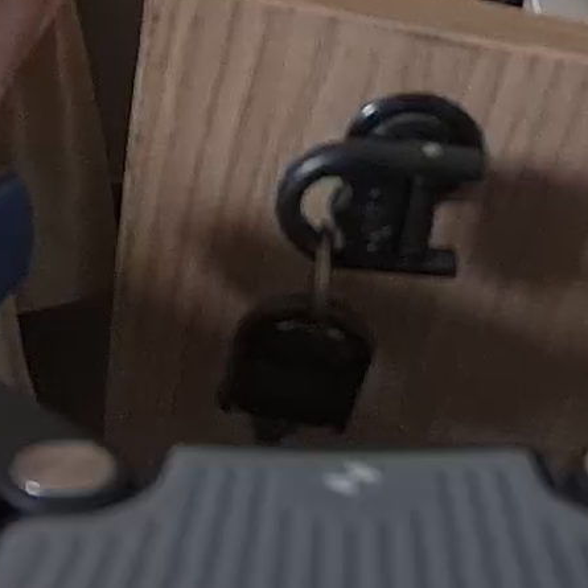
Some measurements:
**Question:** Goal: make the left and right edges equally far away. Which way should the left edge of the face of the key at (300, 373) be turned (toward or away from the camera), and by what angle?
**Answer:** turn it 1° toward the camera

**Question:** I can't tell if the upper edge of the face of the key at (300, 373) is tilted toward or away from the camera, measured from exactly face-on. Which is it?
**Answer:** toward the camera

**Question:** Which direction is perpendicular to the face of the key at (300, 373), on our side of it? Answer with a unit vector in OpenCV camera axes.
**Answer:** (-0.03, 0.62, -0.78)

